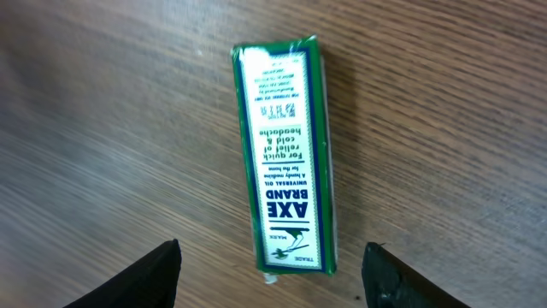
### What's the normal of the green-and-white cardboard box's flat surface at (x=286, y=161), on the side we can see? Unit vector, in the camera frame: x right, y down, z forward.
(-0.23, 0.25, -0.94)

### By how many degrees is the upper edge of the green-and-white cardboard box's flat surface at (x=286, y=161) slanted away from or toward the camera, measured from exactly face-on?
16 degrees toward.

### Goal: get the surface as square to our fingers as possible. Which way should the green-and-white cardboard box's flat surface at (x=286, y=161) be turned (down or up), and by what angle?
Turn it 10 degrees down.

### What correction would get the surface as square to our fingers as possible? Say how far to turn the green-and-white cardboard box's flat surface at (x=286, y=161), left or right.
Turn it 13 degrees right.

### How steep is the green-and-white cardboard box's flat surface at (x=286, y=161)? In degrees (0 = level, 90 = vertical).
1 degree.

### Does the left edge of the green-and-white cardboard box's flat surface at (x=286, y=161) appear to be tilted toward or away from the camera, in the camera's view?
Away.

